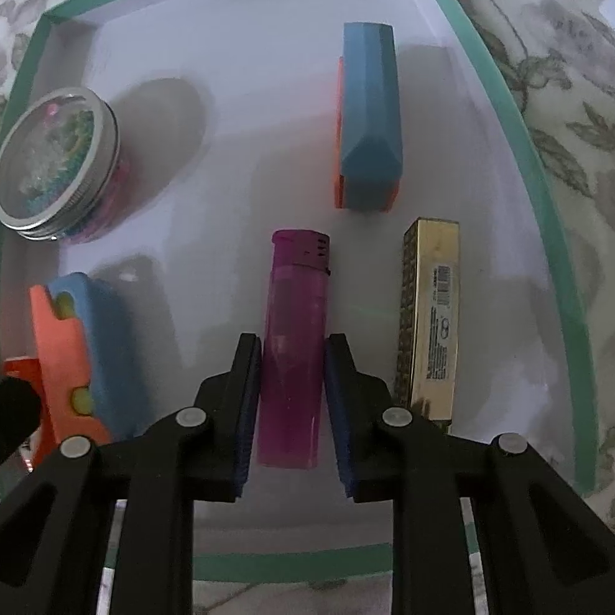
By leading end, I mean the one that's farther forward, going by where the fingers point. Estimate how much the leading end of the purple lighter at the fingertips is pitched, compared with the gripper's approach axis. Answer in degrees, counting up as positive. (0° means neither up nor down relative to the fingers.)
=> 60
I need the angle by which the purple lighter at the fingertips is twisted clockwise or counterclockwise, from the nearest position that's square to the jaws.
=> 5 deg clockwise
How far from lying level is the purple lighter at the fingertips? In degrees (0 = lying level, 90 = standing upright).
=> 0 deg
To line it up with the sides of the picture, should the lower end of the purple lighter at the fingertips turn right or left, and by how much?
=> turn it 4 deg right
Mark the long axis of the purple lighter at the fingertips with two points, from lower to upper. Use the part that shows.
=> (285, 468) and (302, 229)
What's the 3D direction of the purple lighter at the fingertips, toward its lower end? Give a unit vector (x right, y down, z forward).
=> [-0.06, 0.99, -0.11]
